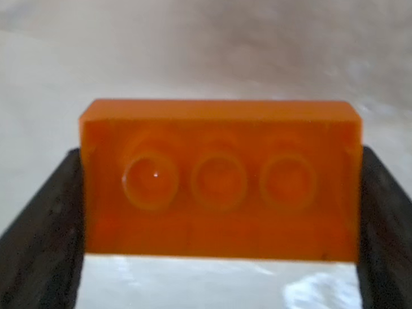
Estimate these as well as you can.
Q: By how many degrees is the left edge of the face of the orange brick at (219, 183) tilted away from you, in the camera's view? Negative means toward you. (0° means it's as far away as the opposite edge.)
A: 3
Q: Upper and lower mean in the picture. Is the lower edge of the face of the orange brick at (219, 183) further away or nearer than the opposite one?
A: further away
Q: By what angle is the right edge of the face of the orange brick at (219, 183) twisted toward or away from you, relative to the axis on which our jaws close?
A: 4° toward me
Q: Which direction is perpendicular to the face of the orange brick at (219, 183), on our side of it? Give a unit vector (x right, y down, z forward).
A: x=-0.08, y=0.43, z=-0.90
